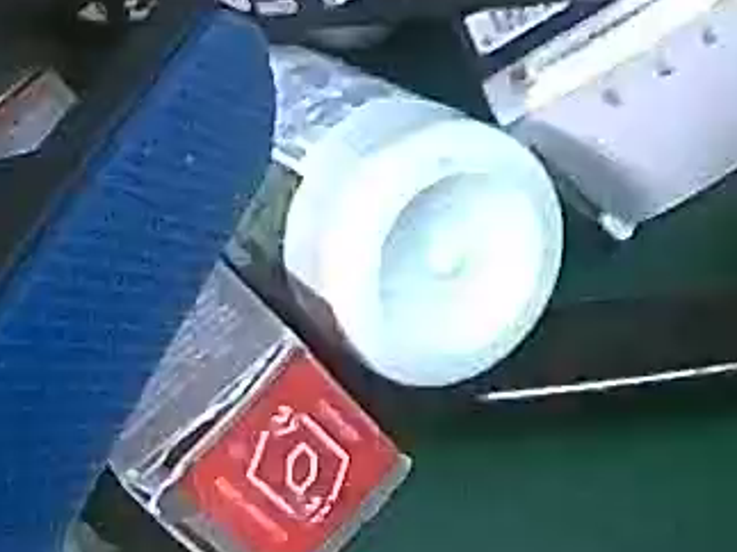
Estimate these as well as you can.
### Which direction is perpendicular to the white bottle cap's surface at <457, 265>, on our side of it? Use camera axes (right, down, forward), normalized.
(0.43, 0.29, -0.85)

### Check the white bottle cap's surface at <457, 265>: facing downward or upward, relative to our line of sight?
Down.

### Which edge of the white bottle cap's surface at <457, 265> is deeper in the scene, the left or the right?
Right.

